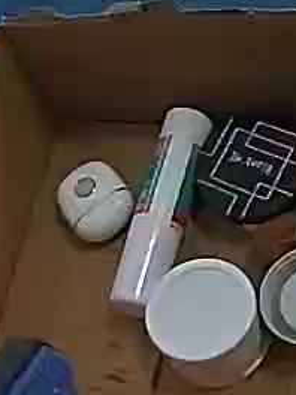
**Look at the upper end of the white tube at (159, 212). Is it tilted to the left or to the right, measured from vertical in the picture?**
right

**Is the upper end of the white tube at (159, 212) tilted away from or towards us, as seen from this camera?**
away

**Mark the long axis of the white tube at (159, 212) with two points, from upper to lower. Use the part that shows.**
(190, 107) and (130, 317)

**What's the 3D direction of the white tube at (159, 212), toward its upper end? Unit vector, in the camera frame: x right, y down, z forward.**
(0.27, -0.89, 0.36)

